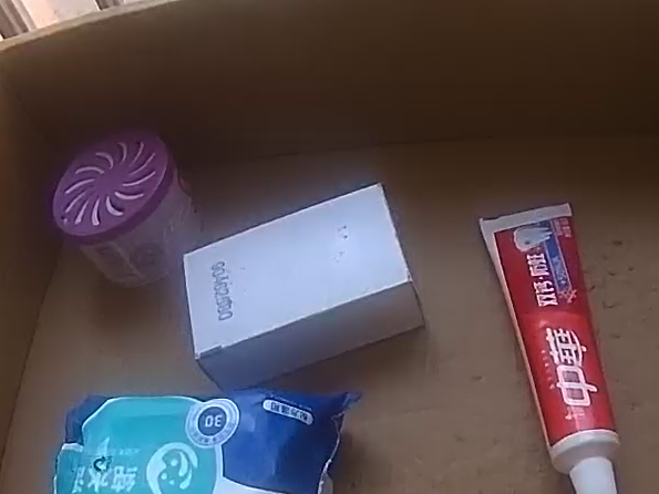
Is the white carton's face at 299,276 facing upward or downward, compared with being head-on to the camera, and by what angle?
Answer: 35 deg upward.
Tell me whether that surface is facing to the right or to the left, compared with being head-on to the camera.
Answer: To the left.
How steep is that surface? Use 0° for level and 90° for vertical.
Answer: 2 deg.
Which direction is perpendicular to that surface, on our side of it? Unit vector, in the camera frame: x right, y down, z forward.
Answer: [-0.27, -0.58, -0.77]
